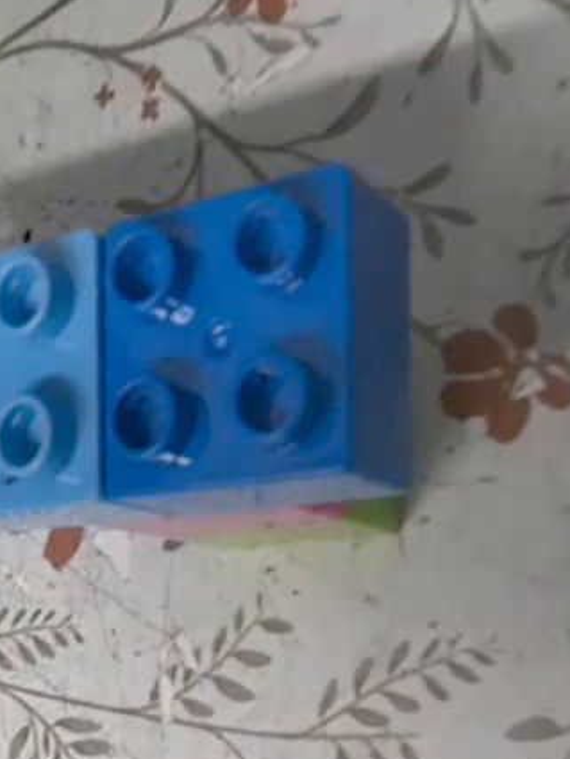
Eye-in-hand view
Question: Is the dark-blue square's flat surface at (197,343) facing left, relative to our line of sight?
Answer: yes

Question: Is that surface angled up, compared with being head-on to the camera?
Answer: yes

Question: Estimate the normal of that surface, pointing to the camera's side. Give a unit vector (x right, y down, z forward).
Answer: [-0.42, -0.19, -0.89]

